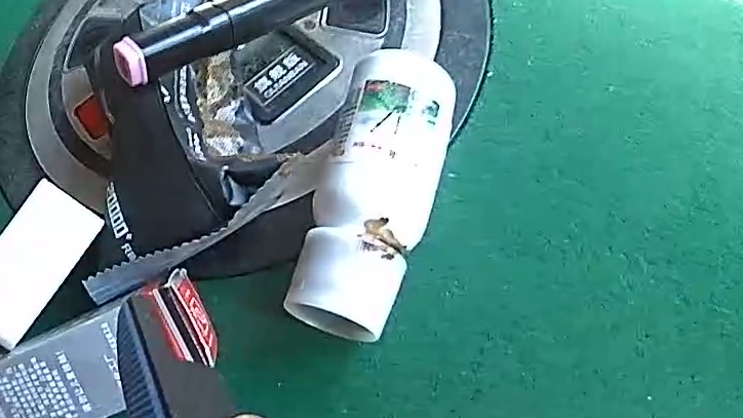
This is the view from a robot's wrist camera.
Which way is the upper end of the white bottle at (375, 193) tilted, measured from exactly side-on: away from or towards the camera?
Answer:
Away
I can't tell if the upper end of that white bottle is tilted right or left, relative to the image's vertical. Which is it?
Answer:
Right
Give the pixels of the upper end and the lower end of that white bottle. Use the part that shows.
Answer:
(408, 50) and (330, 333)
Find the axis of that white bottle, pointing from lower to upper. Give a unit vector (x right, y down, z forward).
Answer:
(0.27, -0.91, 0.33)
